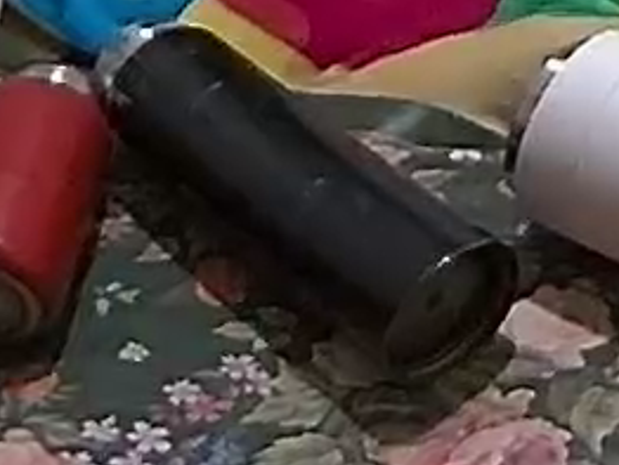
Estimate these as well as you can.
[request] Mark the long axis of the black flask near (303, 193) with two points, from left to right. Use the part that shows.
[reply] (120, 38) and (490, 340)
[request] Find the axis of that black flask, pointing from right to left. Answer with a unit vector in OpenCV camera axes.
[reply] [-0.61, -0.54, 0.59]
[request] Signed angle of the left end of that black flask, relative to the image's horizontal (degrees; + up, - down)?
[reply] 39
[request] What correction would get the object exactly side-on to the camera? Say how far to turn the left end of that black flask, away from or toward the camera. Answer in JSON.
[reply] {"turn": "toward", "degrees": 38}
